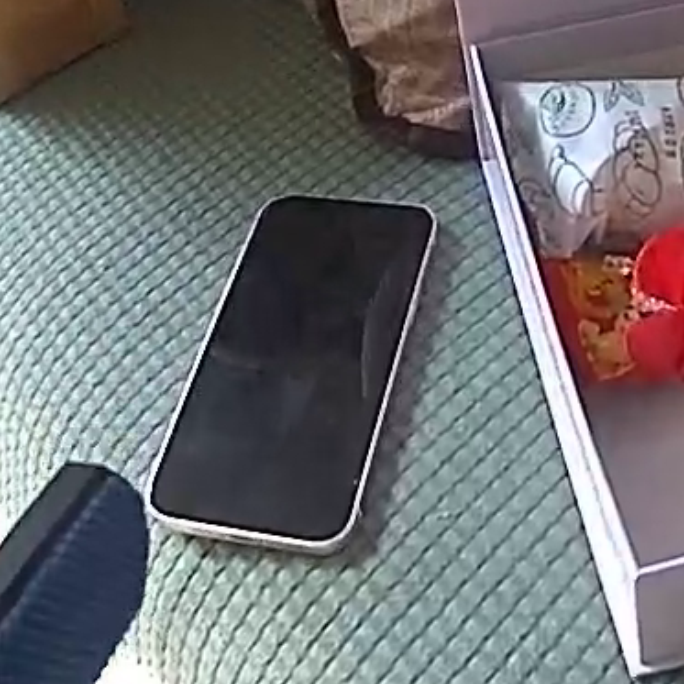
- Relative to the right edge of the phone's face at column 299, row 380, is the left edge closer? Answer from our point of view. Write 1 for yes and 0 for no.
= 0
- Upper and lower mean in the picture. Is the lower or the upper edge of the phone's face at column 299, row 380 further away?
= upper
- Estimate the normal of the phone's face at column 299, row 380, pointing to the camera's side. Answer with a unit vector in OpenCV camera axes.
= (-0.19, -0.61, -0.77)
